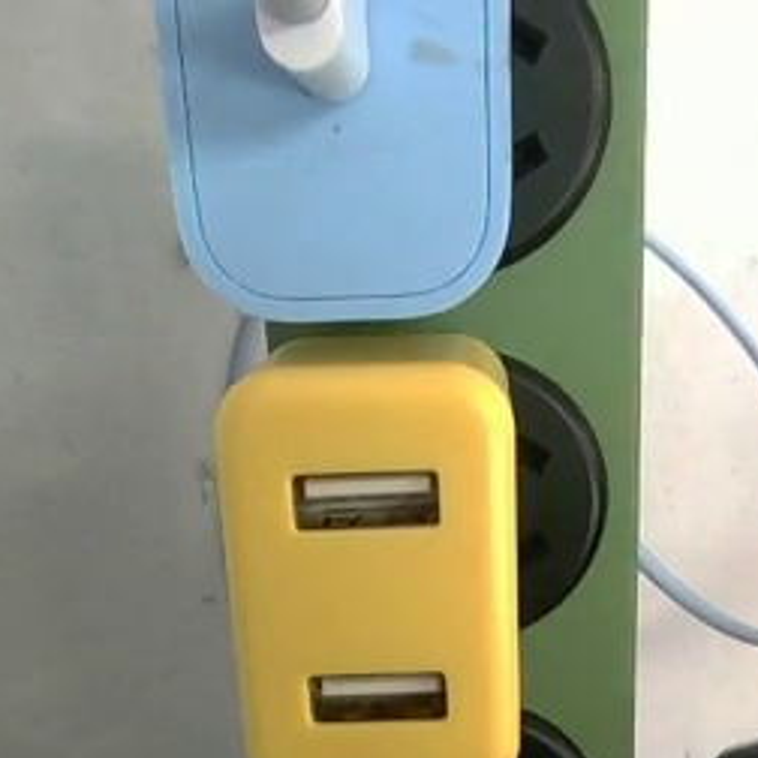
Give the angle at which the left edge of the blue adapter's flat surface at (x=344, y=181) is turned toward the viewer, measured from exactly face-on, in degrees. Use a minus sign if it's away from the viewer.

-2

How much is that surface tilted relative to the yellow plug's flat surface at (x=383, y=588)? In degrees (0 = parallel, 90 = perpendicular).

2°

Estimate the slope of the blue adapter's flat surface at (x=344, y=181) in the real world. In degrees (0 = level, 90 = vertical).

48°

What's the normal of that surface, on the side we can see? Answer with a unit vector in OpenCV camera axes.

[-0.01, 0.10, -1.00]

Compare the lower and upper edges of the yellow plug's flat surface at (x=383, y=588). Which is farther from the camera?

The lower edge

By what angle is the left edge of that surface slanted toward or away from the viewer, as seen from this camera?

2° away from the viewer

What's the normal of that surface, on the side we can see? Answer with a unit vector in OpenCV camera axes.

[-0.04, 0.09, -1.00]

